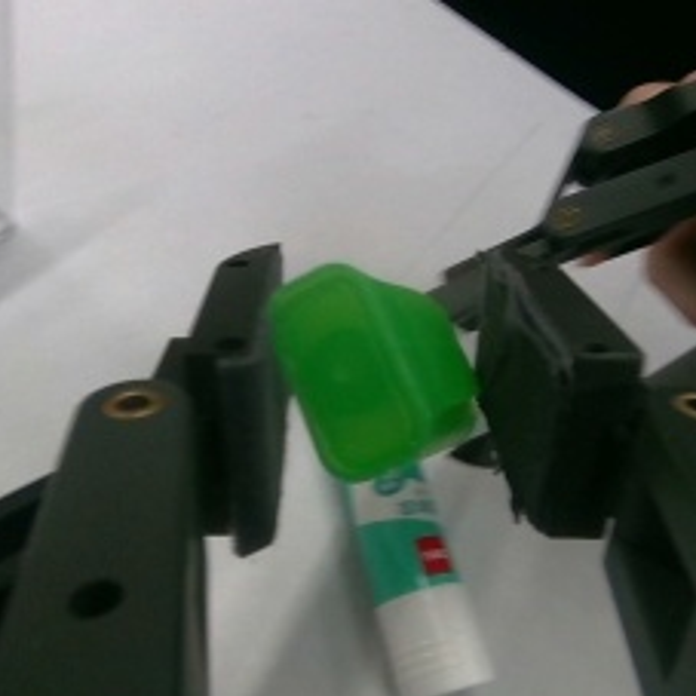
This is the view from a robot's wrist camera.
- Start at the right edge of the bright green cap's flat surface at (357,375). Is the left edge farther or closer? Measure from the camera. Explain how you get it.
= Normal (right, down, forward): x=-0.17, y=0.06, z=-0.98
Result: farther
